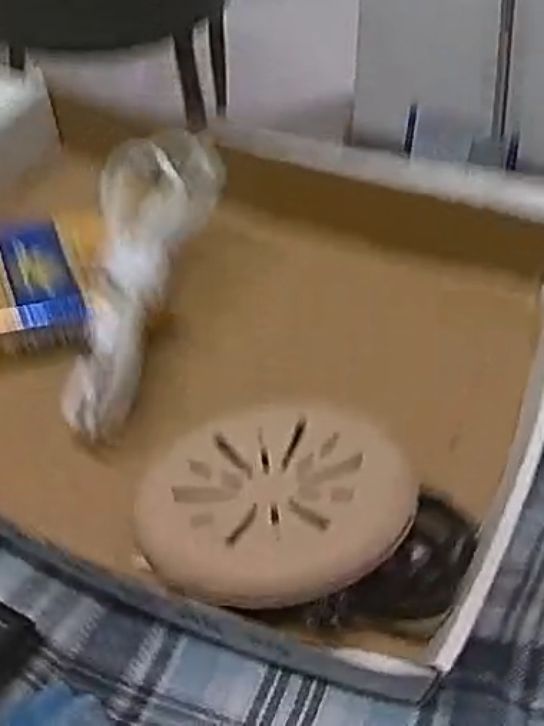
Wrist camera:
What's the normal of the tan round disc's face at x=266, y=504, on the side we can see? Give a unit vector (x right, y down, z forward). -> (-0.17, -0.73, -0.66)
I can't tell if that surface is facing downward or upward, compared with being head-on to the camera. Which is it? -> upward
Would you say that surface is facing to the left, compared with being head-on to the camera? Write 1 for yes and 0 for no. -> 1
